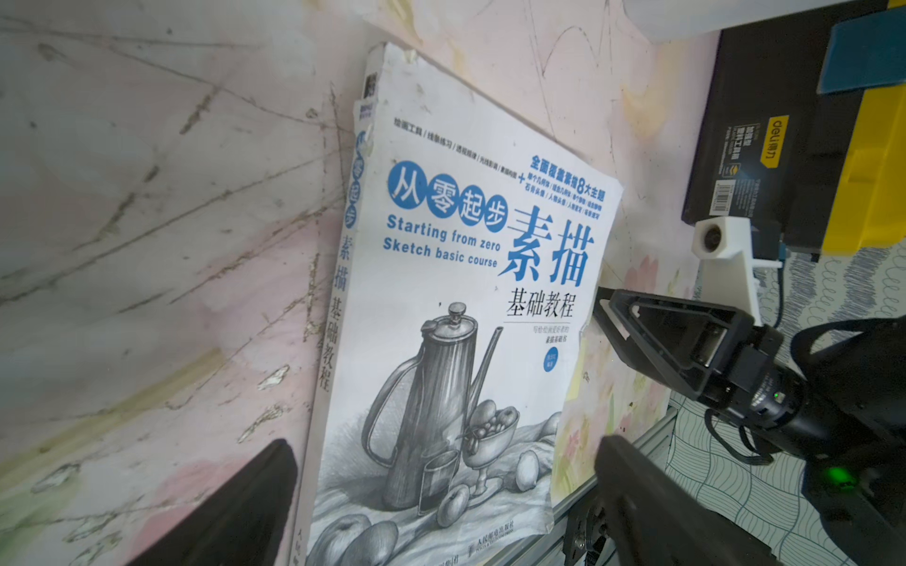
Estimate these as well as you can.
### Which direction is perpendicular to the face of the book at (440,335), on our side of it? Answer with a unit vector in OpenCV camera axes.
(0.61, 0.20, -0.77)

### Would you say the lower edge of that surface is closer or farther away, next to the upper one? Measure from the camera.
farther away

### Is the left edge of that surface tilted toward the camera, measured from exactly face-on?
yes

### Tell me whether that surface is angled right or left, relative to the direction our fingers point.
right

